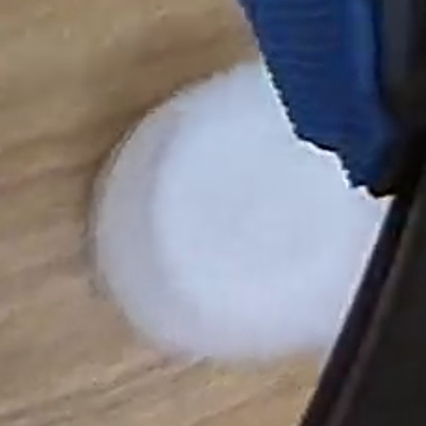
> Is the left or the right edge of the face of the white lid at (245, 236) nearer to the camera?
left
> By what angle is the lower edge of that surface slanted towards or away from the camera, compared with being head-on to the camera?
7 deg towards
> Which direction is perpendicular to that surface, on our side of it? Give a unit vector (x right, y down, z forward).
[0.45, -0.13, -0.88]
